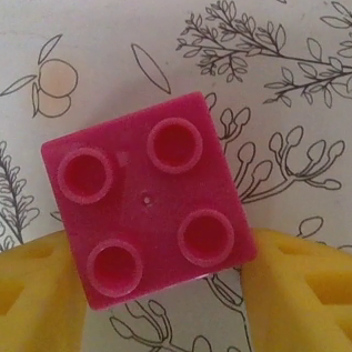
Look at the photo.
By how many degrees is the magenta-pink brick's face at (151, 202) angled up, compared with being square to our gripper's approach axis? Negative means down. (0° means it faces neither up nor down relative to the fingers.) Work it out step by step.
Normal (right, down, forward): (0.03, 0.15, -0.99)
Fingers: (-0.04, -0.60, 0.80)
Result: 28
